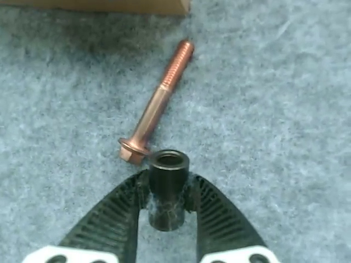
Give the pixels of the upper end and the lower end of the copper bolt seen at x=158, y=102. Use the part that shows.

x=189, y=41 and x=127, y=161

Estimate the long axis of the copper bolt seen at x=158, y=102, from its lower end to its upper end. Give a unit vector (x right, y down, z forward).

(0.46, -0.88, -0.03)

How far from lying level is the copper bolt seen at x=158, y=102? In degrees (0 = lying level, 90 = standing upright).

5 degrees

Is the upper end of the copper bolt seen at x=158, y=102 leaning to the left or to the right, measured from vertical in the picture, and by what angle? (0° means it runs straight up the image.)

28 degrees right

